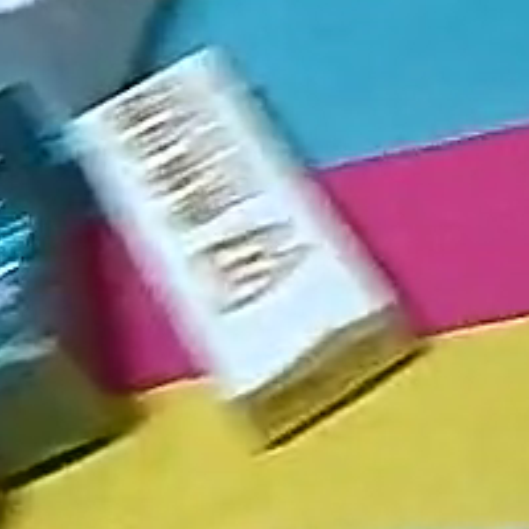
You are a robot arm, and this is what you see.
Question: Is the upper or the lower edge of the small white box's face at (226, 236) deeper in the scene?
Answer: The upper edge.

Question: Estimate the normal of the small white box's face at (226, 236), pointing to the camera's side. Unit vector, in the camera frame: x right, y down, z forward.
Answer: x=-0.35, y=-0.58, z=-0.74

